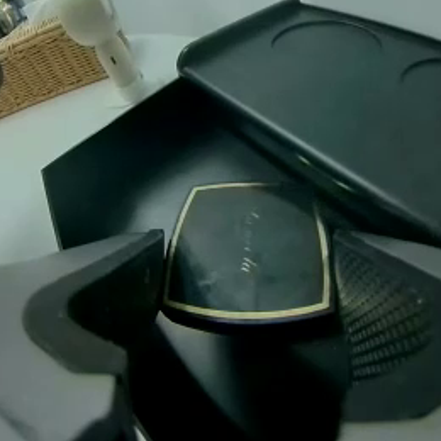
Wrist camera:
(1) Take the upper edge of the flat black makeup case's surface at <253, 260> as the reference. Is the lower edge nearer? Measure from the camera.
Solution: Yes.
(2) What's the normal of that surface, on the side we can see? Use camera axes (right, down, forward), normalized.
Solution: (-0.15, -0.44, -0.89)
